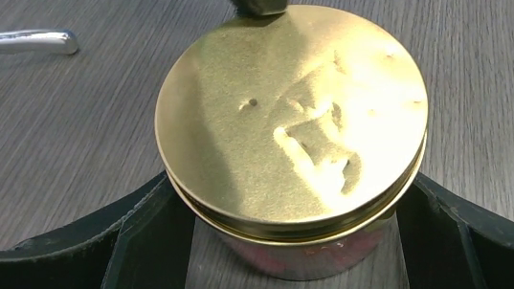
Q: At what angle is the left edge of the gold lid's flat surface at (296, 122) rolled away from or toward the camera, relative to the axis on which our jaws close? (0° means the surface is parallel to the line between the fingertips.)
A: away from the camera by 5°
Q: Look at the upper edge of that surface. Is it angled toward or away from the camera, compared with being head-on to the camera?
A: away from the camera
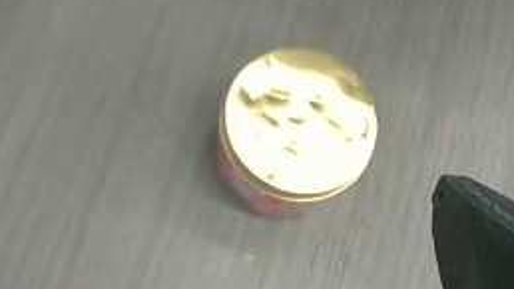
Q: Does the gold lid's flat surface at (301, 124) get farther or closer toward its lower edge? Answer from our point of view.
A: closer
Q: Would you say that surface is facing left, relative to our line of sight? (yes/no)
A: no
